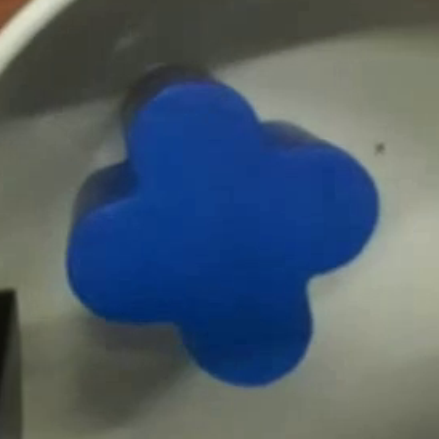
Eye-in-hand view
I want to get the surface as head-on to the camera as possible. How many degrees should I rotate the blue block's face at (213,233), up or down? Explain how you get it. Normal (right, down, forward): (0.13, 0.28, -0.95)
Result: turn it 17° up
